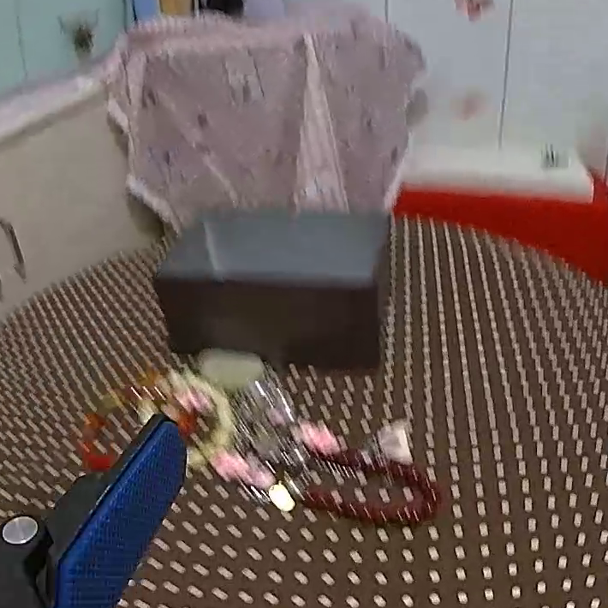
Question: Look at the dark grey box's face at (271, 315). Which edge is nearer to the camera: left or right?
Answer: right

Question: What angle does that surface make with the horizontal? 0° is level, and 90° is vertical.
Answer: 90°

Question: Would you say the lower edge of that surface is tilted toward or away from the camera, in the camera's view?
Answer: away

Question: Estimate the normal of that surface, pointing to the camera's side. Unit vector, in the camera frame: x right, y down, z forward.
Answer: (-0.22, 0.56, -0.80)

